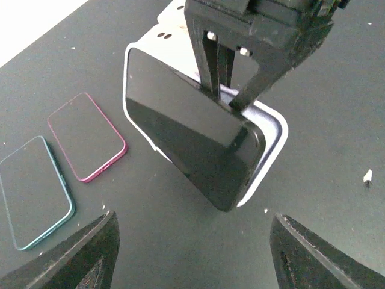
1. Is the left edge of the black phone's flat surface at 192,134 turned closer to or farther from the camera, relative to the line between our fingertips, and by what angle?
48 deg farther from the camera
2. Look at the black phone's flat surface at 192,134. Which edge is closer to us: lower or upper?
the upper edge
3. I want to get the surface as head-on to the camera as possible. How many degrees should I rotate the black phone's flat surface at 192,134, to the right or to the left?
turn it 51 deg to the right
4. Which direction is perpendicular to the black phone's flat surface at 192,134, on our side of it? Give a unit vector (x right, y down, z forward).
[-0.75, 0.31, -0.58]
